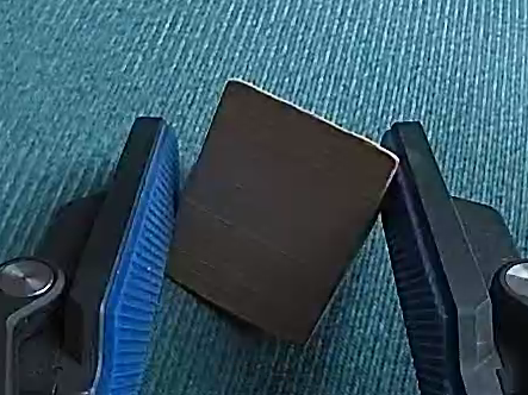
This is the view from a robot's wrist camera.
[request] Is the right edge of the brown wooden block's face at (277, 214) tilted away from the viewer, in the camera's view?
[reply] no
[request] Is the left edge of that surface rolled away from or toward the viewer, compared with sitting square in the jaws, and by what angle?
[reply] 19° away
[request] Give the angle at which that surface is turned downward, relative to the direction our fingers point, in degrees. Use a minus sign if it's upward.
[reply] -17
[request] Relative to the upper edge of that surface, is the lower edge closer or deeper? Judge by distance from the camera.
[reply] deeper
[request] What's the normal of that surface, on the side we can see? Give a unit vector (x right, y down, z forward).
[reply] x=-0.32, y=0.29, z=-0.90
